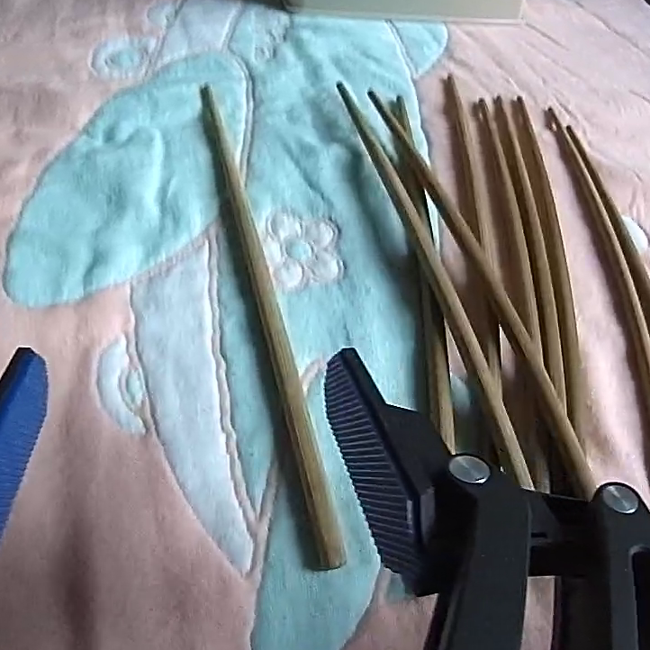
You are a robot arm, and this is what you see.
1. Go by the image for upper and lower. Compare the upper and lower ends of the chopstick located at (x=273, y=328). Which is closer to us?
lower
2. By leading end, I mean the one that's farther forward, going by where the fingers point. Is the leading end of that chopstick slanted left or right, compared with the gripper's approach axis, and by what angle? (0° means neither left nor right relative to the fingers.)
8 degrees left
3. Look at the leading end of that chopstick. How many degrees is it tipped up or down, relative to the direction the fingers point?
30 degrees up
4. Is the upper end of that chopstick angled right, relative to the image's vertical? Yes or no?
no
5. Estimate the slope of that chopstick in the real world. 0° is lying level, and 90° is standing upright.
0 degrees
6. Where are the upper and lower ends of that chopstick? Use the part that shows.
(x=204, y=86) and (x=335, y=569)
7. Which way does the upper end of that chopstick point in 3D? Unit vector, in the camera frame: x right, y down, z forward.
x=-0.28, y=-0.82, z=0.50
